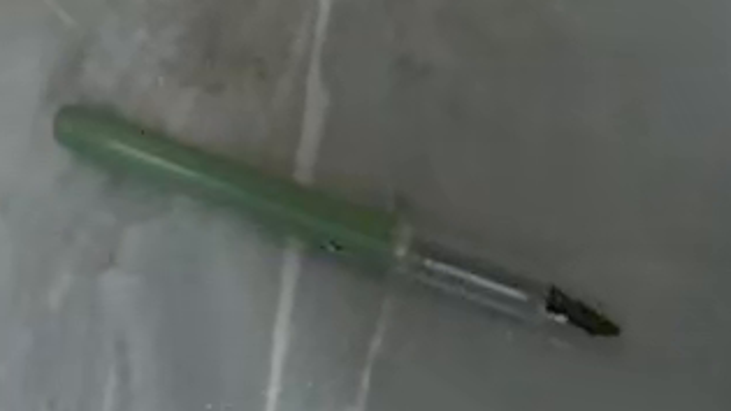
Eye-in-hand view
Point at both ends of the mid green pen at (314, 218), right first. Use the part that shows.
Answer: (618, 333) and (55, 119)
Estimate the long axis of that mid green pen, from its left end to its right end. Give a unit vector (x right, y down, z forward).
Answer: [0.96, 0.26, -0.10]
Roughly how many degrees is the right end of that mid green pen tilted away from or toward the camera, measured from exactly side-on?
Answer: Toward the camera by 7 degrees
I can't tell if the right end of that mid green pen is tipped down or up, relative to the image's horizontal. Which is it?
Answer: Down
